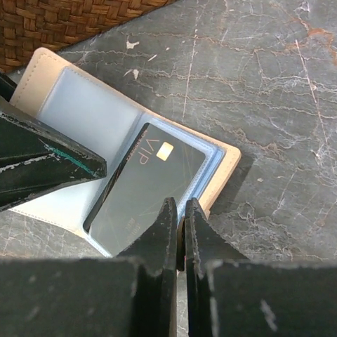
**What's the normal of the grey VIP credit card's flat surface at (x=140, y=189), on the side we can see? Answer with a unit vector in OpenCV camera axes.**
(-0.38, -0.21, -0.90)

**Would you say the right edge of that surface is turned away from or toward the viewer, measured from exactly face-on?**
toward the viewer

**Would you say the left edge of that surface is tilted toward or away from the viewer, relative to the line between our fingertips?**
away from the viewer

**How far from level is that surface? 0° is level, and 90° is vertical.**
5 degrees

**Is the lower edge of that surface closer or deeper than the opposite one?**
closer

